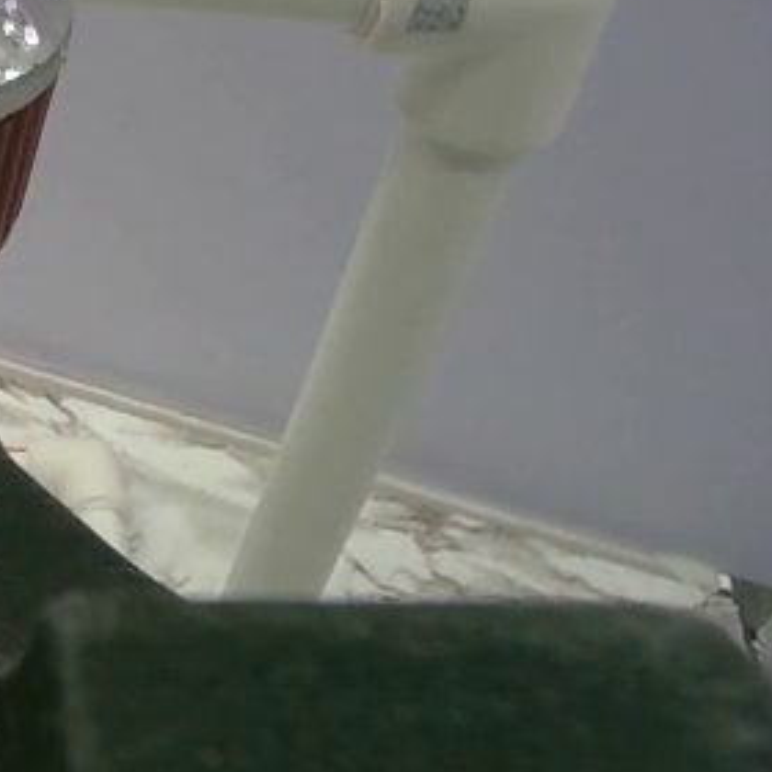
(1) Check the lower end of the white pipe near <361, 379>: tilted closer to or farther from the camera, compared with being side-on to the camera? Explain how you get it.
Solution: Ends: lower <266, 613>; upper <456, 142>
Axis, upper to lower (right, down, forward): [-0.30, 0.71, 0.64]
Result: Farther
